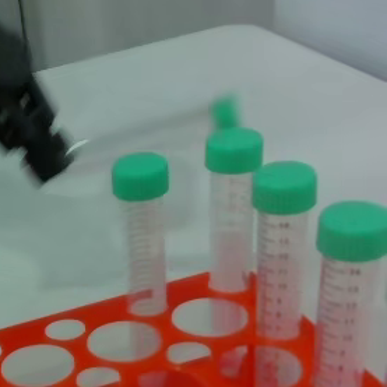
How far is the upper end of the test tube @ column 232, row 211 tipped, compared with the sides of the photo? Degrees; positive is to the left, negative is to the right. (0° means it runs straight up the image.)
0

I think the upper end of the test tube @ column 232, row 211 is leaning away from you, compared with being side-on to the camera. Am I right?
no

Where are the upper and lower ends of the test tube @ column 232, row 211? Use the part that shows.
column 232, row 128 and column 232, row 292

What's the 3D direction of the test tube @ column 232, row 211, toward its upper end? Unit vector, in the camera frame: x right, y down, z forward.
[-0.04, -0.86, -0.50]

